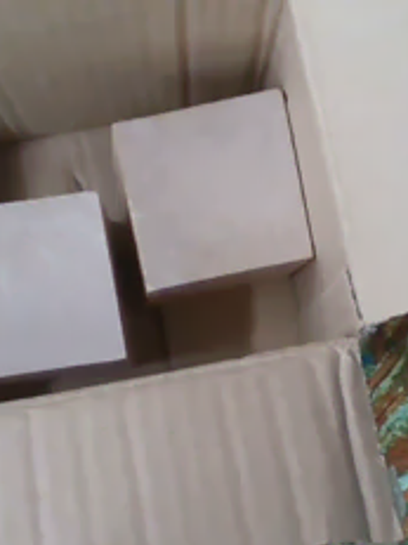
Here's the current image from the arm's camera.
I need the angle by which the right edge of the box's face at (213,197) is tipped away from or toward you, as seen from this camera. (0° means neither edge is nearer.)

0°

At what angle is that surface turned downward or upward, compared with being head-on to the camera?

up by 11°

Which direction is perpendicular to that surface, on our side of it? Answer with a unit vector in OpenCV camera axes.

(-0.01, -0.12, -0.99)

